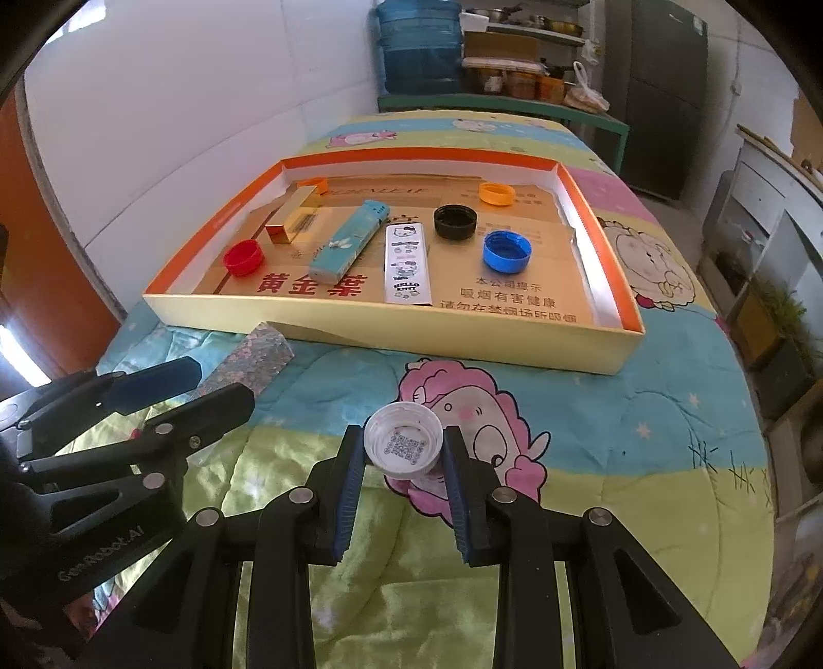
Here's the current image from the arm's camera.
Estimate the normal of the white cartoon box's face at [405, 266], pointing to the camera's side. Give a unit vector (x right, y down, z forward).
(-0.07, -0.60, -0.79)
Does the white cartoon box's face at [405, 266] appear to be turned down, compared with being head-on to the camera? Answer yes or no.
No.
